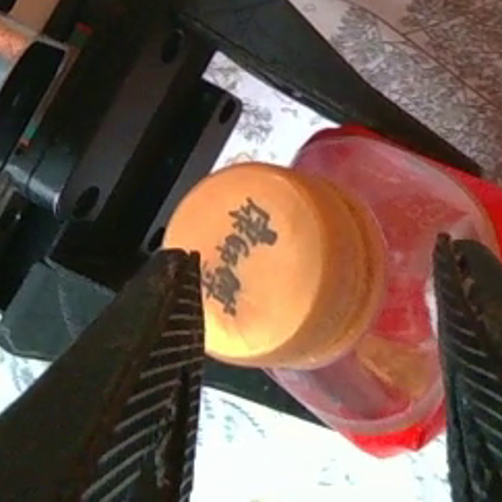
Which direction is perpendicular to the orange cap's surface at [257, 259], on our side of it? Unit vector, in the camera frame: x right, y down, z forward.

[-0.42, 0.01, -0.91]

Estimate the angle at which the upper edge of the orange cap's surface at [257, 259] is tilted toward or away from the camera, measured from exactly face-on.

Toward the camera by 1°

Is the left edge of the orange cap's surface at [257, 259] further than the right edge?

Yes

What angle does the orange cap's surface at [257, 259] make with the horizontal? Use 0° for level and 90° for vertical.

4°

